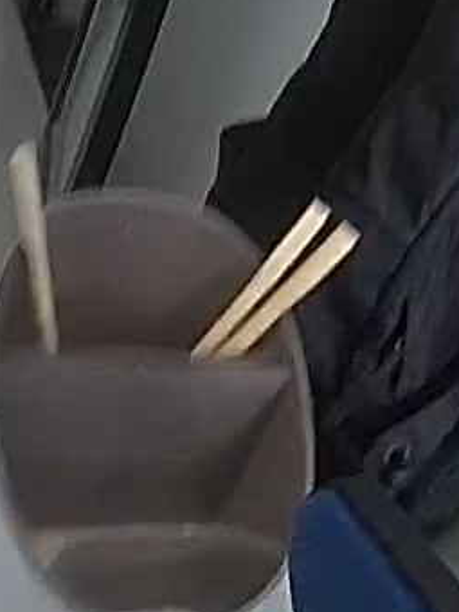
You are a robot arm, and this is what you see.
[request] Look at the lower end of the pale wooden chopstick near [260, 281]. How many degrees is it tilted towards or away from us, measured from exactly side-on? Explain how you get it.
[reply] Ends: lower [196, 357]; upper [323, 204]
Axis, upper to lower (right, down, forward): x=-0.65, y=0.75, z=0.13
Result: Away from us by 6°
